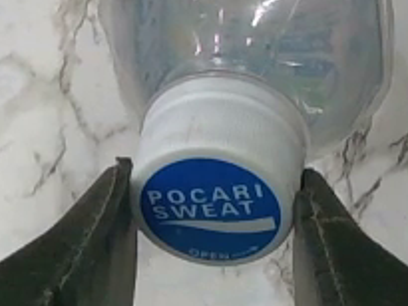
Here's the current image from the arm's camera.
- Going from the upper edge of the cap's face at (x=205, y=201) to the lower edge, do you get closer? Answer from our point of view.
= no
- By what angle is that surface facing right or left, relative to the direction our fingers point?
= 7° left
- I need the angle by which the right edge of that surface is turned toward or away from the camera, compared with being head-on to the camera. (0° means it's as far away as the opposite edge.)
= 13° toward the camera
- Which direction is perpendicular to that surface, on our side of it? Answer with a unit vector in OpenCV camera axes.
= (-0.17, 0.62, -0.76)
